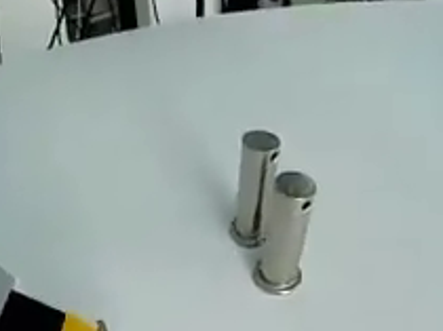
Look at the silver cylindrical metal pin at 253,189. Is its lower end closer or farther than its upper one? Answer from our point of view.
Farther.
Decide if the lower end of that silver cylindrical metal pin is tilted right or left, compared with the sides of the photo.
Left.
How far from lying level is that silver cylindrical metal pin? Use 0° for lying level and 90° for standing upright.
87 degrees.
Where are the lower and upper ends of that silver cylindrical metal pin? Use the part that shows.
243,246 and 263,131
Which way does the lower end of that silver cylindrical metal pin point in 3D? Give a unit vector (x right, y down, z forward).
(-0.09, 0.82, 0.57)
